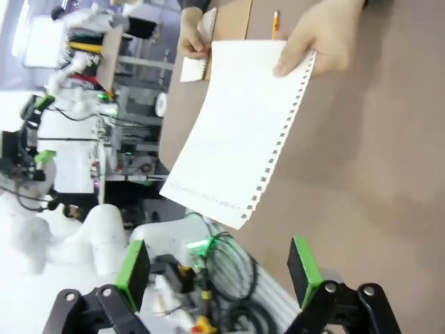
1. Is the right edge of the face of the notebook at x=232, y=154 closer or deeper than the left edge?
Closer
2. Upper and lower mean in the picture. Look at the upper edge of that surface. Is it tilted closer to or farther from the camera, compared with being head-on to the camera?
Farther
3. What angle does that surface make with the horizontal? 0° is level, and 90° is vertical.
30°
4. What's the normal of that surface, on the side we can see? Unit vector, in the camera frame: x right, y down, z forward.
x=-0.53, y=-0.43, z=-0.73
